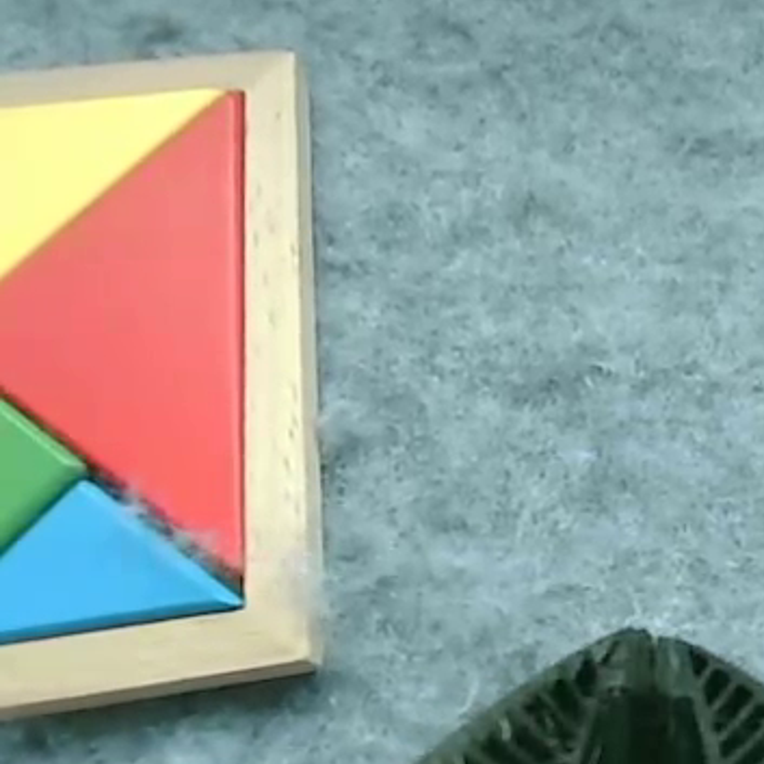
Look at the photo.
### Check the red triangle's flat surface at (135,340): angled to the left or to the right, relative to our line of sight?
to the left

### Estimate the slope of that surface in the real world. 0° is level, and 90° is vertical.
2 degrees

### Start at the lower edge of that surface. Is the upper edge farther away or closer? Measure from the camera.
farther away

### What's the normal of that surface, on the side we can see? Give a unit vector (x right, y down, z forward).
x=-0.20, y=-0.46, z=-0.87

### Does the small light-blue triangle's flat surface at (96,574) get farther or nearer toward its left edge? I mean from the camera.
farther

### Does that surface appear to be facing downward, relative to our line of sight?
no

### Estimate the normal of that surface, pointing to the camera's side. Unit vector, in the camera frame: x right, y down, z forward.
x=-0.23, y=-0.45, z=-0.86

